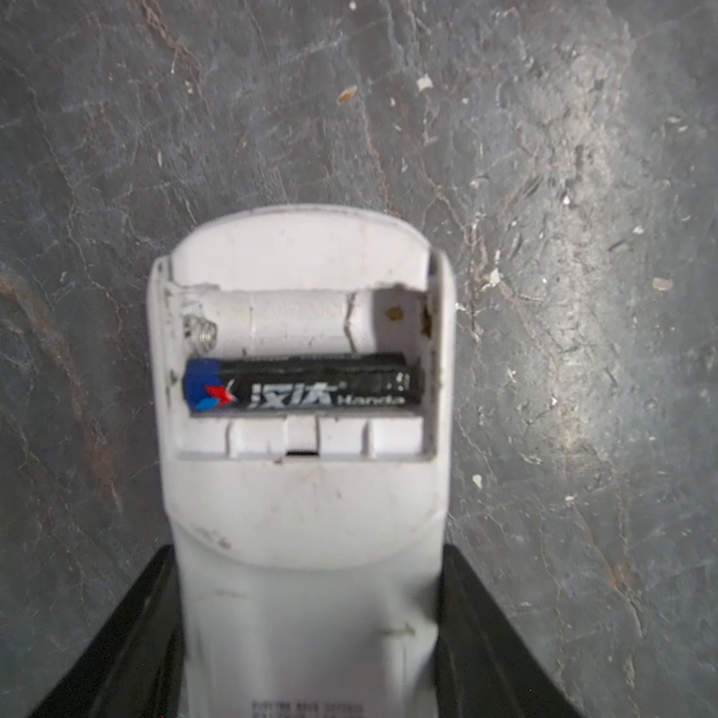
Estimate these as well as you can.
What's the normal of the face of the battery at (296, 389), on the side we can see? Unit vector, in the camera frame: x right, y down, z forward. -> x=0.12, y=0.21, z=-0.97
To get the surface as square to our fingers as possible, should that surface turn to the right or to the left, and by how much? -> Turn it right by 1°.
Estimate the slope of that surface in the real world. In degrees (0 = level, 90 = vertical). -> 5°.
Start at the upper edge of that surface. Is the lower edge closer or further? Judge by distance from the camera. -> Further.
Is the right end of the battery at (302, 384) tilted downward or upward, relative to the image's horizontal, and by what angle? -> Up by 3°.
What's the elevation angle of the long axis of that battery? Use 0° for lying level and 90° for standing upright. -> 5°.
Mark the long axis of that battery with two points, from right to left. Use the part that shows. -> (422, 378) and (182, 390)
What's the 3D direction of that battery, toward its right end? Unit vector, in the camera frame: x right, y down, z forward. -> x=0.99, y=-0.05, z=0.11
